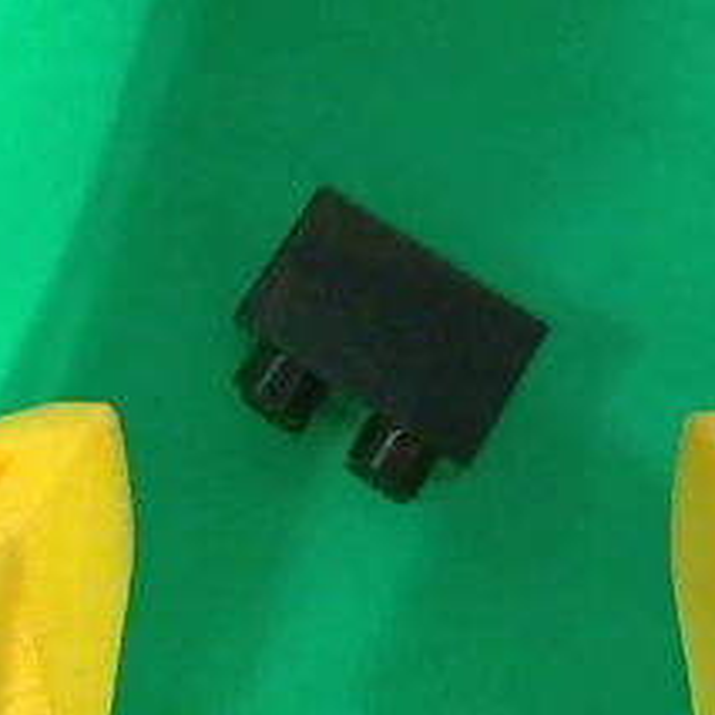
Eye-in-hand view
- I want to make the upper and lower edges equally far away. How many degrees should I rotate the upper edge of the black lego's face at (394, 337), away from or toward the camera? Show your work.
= Normal (right, down, forward): (0.01, -0.12, -0.99)
Result: turn it 7° toward the camera
